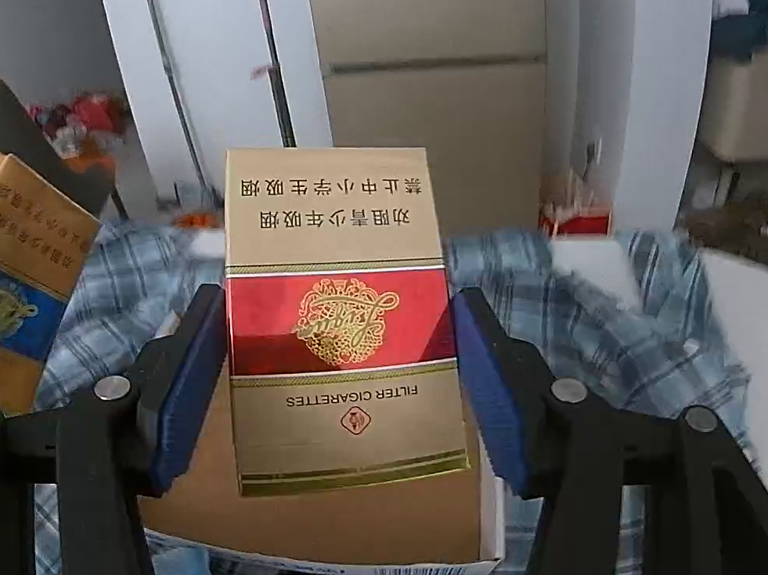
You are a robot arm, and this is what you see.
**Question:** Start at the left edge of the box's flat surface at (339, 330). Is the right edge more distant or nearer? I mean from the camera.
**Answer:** More distant.

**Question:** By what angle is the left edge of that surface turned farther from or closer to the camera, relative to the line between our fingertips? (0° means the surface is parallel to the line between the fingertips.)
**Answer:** 8° closer to the camera.

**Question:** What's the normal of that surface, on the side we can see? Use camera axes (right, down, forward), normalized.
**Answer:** x=0.23, y=-0.16, z=-0.96

